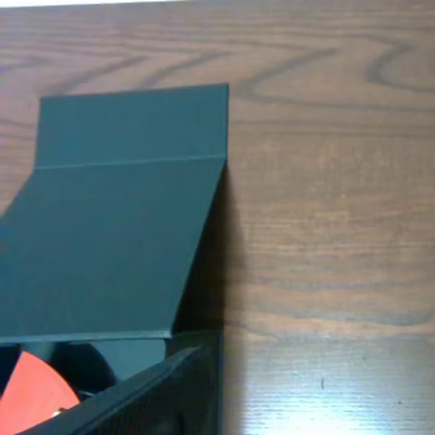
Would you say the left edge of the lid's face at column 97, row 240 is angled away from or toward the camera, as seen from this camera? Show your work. Normal (right, down, forward): (-0.40, -0.61, -0.69)
Result: Away.
